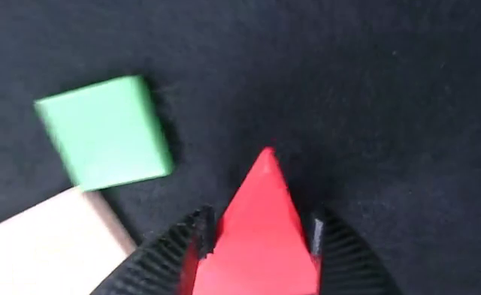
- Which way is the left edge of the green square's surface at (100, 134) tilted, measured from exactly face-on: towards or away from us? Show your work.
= Normal (right, down, forward): [-0.09, 0.33, -0.94]
Result: Away from us.
